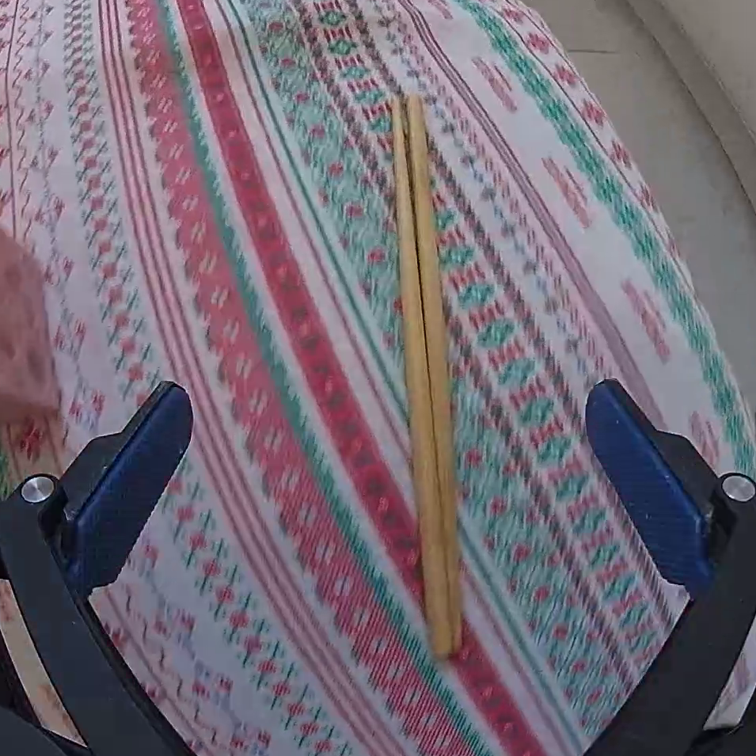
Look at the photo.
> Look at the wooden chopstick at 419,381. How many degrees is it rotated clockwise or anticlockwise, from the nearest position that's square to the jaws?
5 deg anticlockwise
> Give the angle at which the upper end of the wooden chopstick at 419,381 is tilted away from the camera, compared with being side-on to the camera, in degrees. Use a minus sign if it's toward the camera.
11
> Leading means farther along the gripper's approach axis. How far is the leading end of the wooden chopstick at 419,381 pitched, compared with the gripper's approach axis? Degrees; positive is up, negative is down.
52
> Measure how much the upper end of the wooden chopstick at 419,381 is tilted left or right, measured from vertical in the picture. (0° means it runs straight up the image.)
5 deg left
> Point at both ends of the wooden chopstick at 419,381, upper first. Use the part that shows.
394,99 and 439,658
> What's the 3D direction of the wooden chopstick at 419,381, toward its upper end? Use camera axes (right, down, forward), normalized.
[-0.06, -0.99, 0.14]
